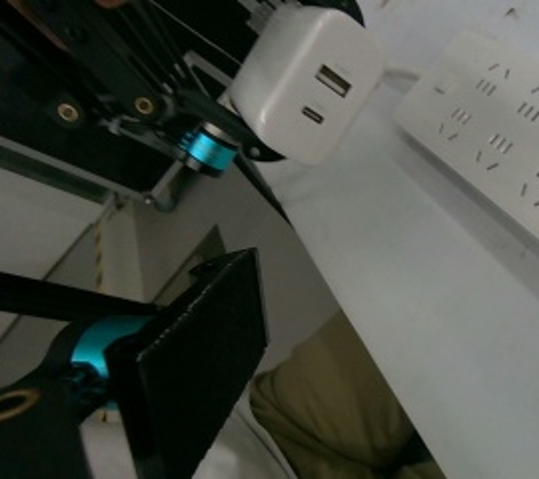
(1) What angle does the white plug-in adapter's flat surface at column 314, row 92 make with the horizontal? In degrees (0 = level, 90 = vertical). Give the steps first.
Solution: Normal (right, down, forward): [0.12, 0.42, -0.90]
Up: [-0.76, -0.34, -0.55]
Result: 75°
